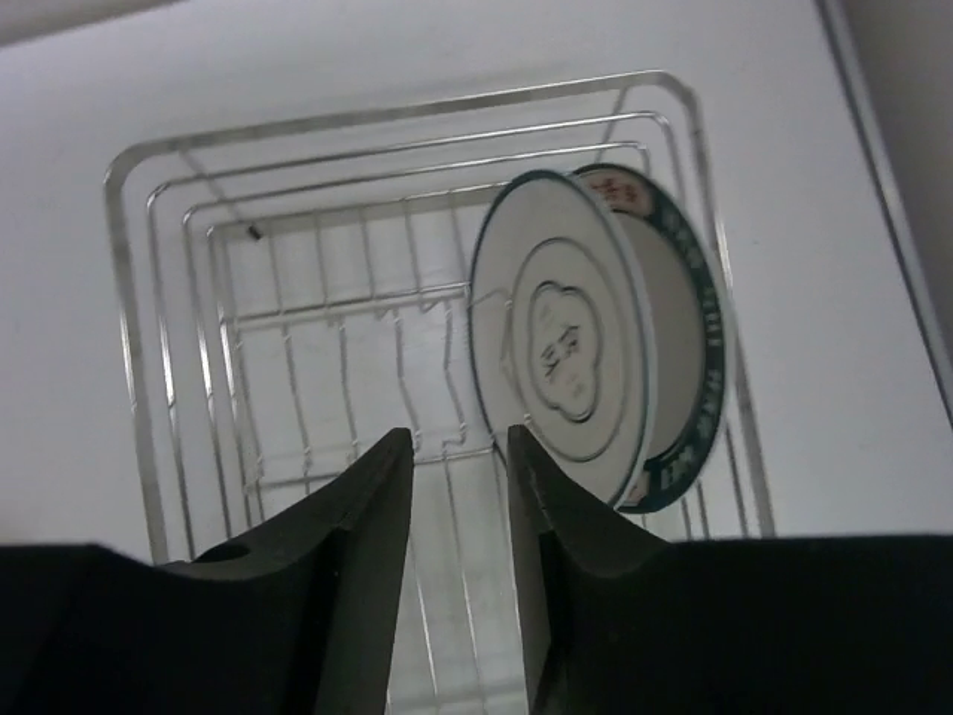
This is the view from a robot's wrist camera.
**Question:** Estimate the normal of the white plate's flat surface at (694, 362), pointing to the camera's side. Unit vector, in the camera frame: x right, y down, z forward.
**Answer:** x=-0.92, y=0.08, z=-0.38

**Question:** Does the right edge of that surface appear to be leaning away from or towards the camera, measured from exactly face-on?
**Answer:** towards

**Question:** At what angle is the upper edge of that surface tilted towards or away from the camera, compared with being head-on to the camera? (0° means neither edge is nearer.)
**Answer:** 7 deg towards

